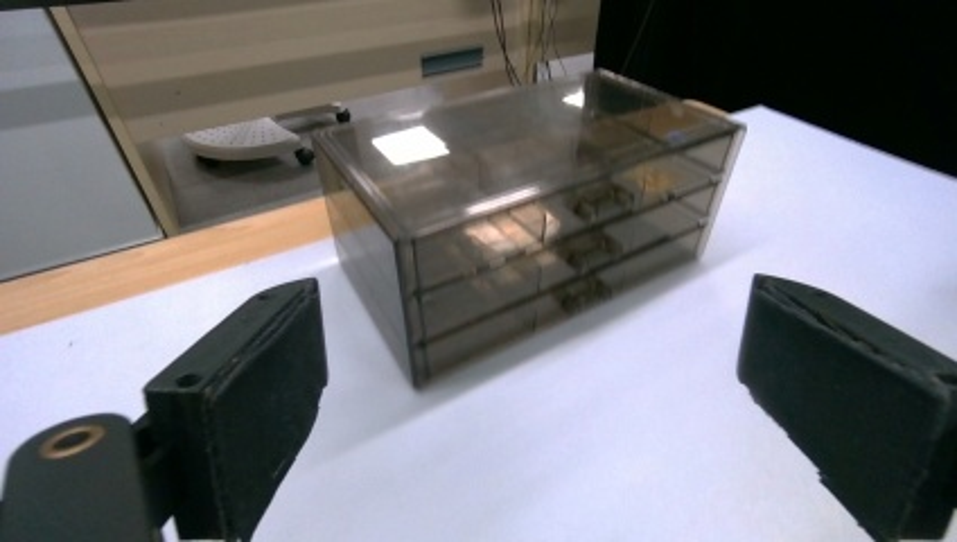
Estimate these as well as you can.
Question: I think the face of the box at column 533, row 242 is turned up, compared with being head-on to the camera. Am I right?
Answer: No

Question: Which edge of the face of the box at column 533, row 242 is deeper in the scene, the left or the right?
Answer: The right edge

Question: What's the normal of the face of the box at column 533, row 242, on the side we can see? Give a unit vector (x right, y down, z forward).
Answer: x=0.52, y=0.53, z=-0.67

